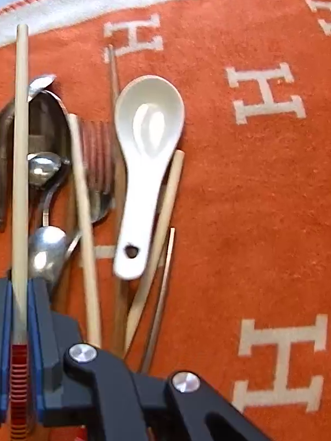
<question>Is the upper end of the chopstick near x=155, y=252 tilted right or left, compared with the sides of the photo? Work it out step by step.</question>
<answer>Ends: upper x=179, y=150; lower x=121, y=352
Result: Right</answer>
